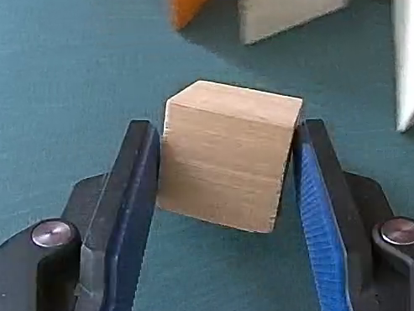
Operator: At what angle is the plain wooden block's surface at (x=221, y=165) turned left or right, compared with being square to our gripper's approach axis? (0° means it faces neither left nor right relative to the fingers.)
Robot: 13 degrees left
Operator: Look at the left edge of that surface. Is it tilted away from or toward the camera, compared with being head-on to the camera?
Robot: away
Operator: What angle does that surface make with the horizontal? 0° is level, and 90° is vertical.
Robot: 47 degrees
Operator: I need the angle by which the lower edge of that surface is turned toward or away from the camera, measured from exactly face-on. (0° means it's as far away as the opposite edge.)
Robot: 22 degrees away
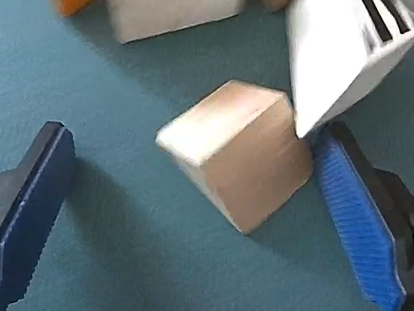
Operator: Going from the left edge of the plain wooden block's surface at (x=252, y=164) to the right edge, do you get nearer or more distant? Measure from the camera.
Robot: more distant
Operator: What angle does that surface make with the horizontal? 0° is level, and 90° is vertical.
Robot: 48 degrees
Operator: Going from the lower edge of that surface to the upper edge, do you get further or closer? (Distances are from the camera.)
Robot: closer
